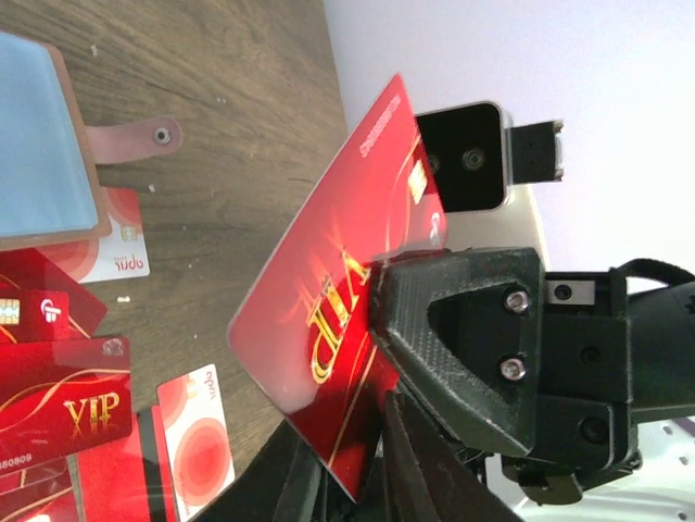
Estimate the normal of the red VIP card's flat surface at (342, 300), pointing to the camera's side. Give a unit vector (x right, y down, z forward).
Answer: x=0.85, y=-0.05, z=-0.53
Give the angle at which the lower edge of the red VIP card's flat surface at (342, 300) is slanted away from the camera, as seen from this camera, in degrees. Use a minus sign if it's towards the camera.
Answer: 0
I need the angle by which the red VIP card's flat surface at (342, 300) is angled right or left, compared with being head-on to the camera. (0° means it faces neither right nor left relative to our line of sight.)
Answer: right by 57°
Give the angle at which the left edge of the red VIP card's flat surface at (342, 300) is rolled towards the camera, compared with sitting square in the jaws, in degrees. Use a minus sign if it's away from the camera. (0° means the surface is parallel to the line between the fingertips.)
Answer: 59
